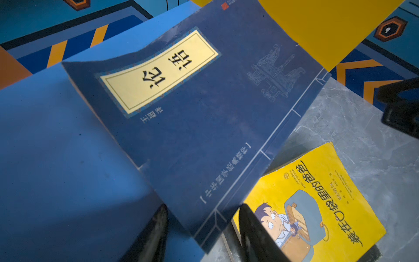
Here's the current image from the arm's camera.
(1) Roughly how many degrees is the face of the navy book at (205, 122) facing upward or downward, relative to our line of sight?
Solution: 25 degrees upward
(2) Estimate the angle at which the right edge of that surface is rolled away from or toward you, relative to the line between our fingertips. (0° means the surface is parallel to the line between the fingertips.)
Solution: 10 degrees away from me
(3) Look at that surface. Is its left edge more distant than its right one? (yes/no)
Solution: No
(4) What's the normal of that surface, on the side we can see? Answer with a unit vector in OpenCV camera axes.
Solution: (0.22, -0.37, -0.90)
